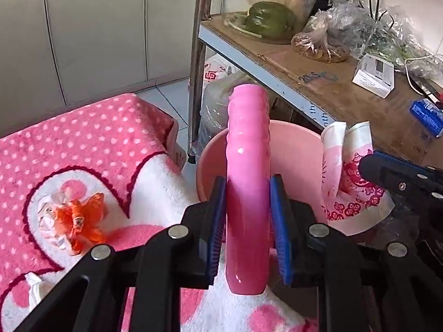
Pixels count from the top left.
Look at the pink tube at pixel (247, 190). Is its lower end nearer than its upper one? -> yes
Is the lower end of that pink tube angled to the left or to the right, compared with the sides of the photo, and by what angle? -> 2 deg left
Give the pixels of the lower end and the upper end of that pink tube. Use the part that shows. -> (244, 294) and (250, 84)
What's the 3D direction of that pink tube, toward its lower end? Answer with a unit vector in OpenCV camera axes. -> (-0.06, 0.96, -0.29)
